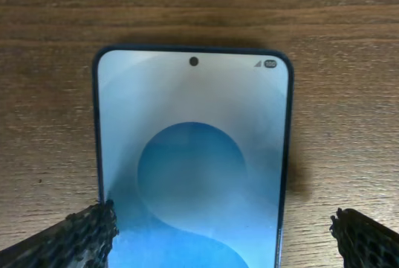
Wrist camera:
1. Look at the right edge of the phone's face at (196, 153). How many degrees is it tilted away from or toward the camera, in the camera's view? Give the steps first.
Normal (right, down, forward): x=-0.06, y=0.14, z=-0.99
Result: 4° toward
